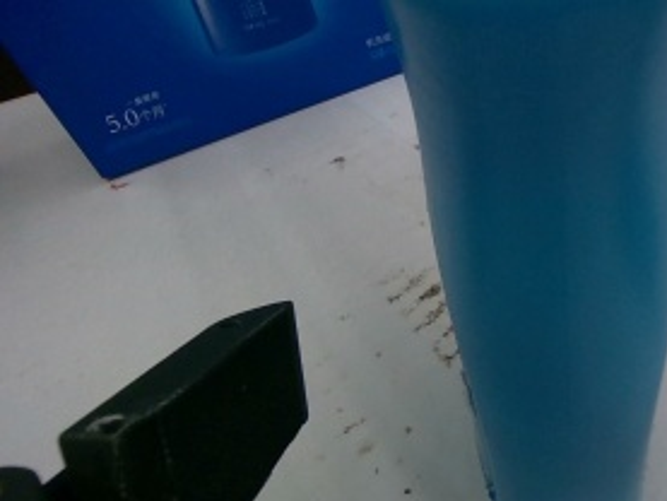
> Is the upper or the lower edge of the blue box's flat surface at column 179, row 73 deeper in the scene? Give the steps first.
Normal (right, down, forward): (0.36, 0.48, -0.80)
Result: lower
